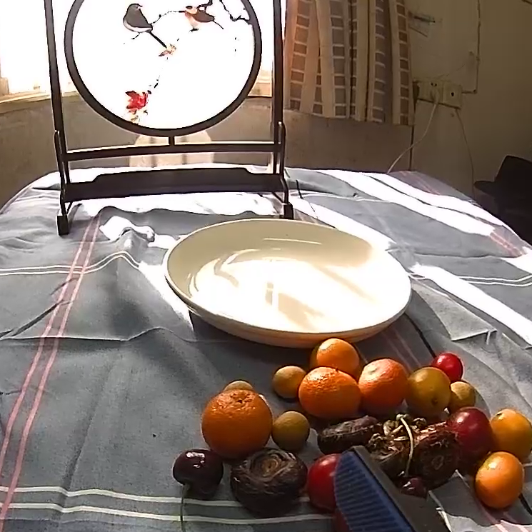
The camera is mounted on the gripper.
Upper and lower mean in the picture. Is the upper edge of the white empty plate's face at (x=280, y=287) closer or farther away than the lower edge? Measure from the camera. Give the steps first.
Normal (right, down, forward): [0.07, -0.88, -0.46]
Result: farther away

